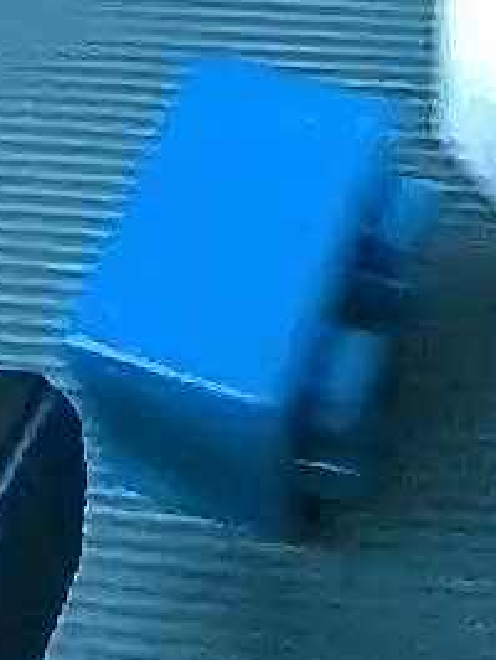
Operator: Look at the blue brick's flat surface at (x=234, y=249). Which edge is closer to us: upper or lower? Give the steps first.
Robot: Normal (right, down, forward): x=-0.03, y=-0.44, z=-0.90
Result: lower
